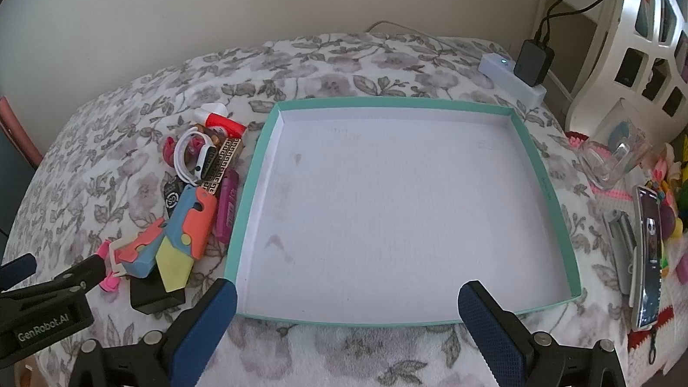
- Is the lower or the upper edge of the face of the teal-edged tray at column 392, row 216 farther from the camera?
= upper
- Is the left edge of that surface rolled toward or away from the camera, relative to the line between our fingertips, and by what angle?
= 4 degrees away
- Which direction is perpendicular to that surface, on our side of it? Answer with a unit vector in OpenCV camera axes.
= [-0.07, -0.55, -0.83]
